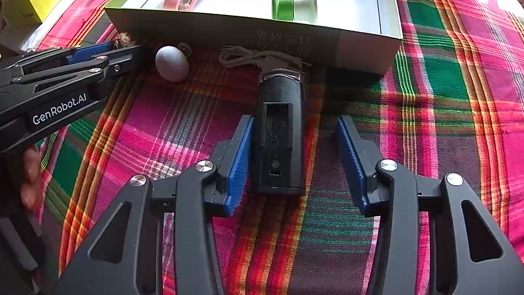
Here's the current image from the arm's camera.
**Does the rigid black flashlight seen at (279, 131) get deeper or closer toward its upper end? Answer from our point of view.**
Deeper.

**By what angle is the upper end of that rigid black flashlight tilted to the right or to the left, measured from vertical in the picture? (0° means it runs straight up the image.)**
3 degrees to the right.

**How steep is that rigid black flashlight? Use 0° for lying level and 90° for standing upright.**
0 degrees.

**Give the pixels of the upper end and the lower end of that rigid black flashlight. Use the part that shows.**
(282, 68) and (276, 194)

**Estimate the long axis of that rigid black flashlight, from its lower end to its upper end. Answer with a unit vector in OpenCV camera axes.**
(0.08, -0.95, 0.30)

